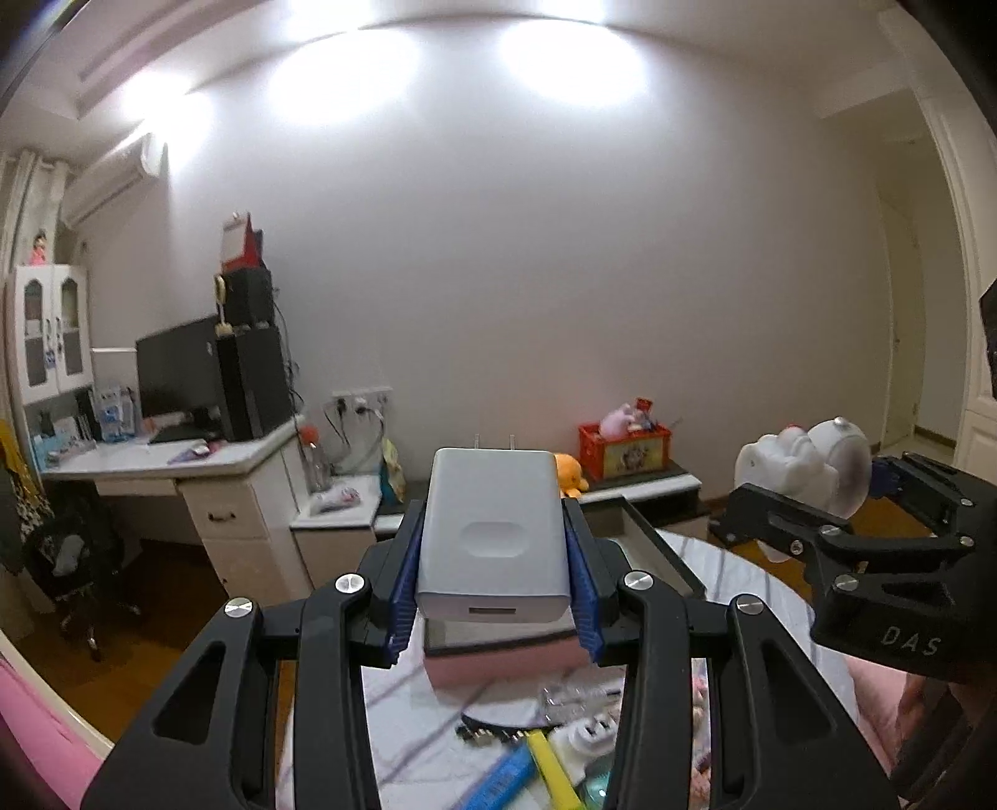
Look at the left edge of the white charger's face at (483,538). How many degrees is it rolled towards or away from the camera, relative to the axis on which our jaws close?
away by 3 degrees
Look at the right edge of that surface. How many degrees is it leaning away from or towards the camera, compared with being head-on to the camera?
towards by 3 degrees
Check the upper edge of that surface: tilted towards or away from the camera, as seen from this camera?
away
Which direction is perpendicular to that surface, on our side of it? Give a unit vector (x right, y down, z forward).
x=-0.02, y=-0.76, z=-0.65
